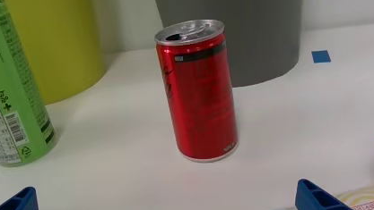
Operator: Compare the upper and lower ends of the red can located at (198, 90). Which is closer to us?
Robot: upper
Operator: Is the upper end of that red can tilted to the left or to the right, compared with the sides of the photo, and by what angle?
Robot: 9 degrees left
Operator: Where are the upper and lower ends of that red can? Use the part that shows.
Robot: (187, 21) and (210, 160)
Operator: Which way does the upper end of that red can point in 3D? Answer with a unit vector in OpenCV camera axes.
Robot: x=-0.16, y=-0.88, z=-0.45
